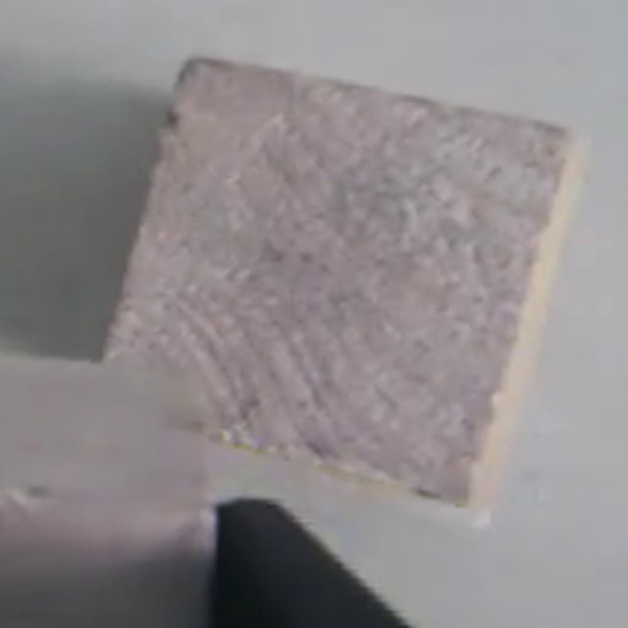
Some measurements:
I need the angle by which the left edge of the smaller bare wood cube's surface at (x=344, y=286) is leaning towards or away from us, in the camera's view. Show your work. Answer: Normal (right, down, forward): x=-0.03, y=0.04, z=-1.00
Result: away from us by 1 degree
